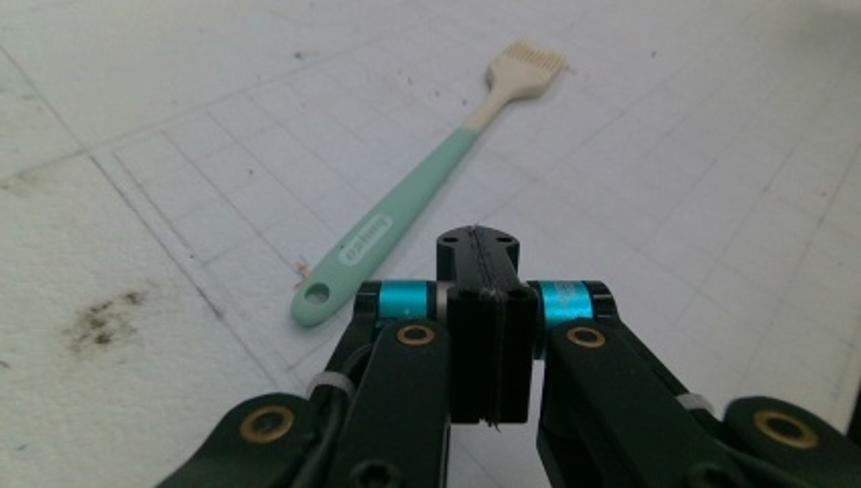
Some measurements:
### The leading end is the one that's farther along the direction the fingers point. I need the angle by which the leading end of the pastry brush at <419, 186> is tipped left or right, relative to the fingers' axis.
Right by 32°.

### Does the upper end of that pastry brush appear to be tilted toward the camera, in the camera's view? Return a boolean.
False

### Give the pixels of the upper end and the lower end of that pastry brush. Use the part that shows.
<547, 39> and <298, 324>

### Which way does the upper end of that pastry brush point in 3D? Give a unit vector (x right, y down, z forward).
(0.48, -0.65, 0.59)

